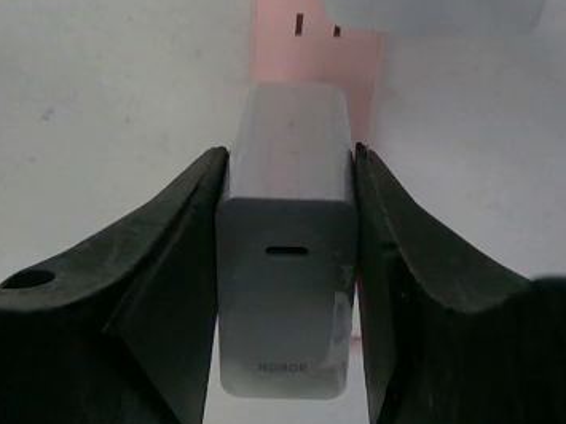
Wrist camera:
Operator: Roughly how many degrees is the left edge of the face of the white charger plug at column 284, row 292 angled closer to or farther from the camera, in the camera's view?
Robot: 0°
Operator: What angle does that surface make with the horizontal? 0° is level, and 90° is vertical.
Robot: 8°
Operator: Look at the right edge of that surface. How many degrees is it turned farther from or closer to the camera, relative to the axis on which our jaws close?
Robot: 2° farther from the camera
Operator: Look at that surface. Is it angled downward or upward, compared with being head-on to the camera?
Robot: downward
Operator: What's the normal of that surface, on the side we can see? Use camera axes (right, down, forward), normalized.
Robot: (-0.01, 0.52, -0.85)
